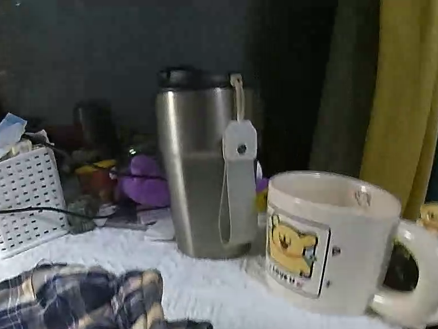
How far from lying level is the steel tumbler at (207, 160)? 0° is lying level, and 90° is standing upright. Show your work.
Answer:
Ends: upper (189, 64); lower (223, 259)
Axis, lower to upper (right, down, forward): x=-0.14, y=-0.98, z=-0.15
Up: x=-0.02, y=-0.98, z=-0.21
Result: 82°
